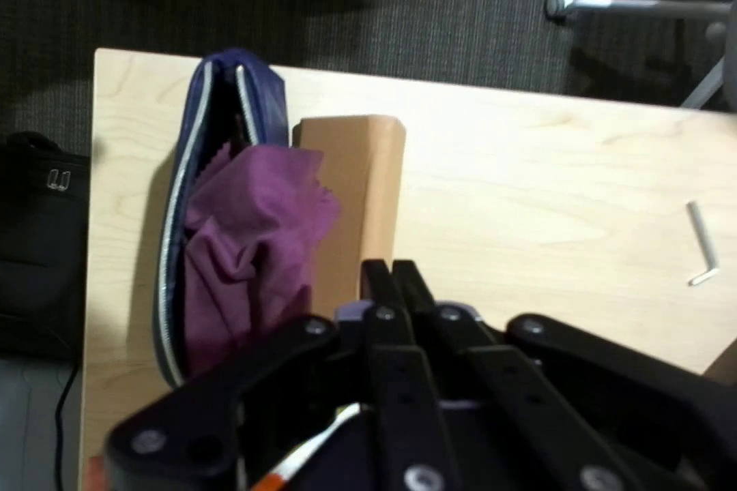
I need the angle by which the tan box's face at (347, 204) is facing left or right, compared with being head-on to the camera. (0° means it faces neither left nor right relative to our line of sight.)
40 deg left

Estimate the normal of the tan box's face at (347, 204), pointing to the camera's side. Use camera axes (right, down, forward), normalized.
[-0.61, 0.04, -0.79]

